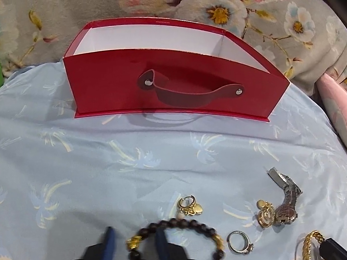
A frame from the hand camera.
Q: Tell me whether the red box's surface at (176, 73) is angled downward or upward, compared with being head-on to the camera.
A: down
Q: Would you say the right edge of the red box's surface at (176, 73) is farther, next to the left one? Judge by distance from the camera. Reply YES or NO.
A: YES
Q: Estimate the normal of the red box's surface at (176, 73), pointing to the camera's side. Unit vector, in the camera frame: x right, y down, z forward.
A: (0.20, 0.71, -0.68)
